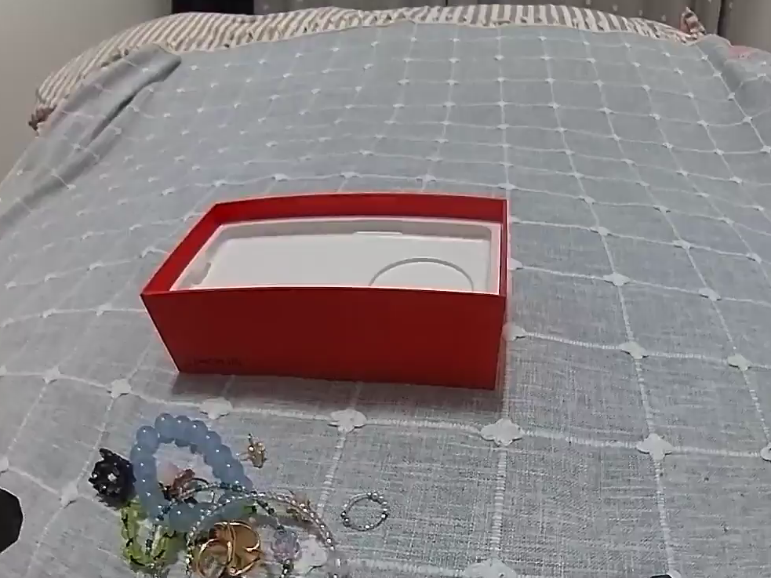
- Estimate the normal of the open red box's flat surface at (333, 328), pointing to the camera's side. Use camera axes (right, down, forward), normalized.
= x=-0.19, y=0.59, z=-0.79
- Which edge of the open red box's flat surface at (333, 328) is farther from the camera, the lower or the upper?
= Lower.
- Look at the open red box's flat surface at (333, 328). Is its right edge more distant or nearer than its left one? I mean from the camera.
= Nearer.
